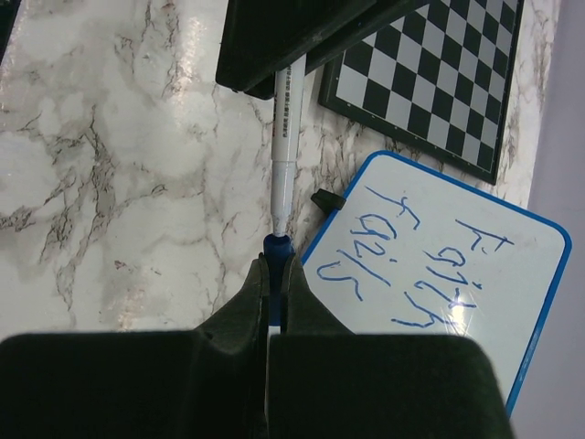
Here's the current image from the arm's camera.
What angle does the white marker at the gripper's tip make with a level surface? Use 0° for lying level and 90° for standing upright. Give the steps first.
Ends: upper (291, 54); lower (279, 236)
Axis, lower to upper (right, down, forward): [0.08, -0.96, -0.25]
Up: [0.50, 0.03, -0.86]
Result: 13°
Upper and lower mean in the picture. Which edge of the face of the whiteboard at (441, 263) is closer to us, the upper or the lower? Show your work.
Normal (right, down, forward): [-0.10, -0.43, -0.90]
Result: Lower
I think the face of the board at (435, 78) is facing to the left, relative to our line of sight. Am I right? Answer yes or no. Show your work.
Normal (right, down, forward): [0.50, 0.03, -0.87]
Result: No
